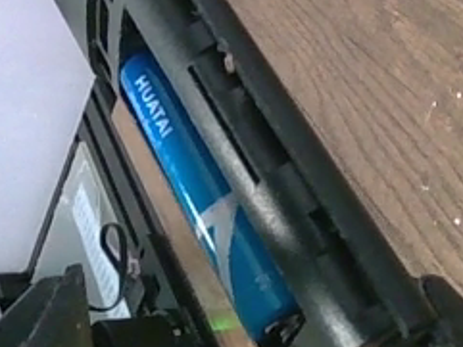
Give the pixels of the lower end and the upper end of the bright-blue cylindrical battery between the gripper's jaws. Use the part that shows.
(280, 329) and (130, 57)
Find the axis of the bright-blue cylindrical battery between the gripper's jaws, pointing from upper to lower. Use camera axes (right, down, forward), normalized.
(0.45, 0.75, -0.49)
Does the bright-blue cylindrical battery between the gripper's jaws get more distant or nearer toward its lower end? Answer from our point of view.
Nearer
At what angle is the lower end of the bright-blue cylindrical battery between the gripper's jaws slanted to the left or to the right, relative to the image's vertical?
To the right by 29°
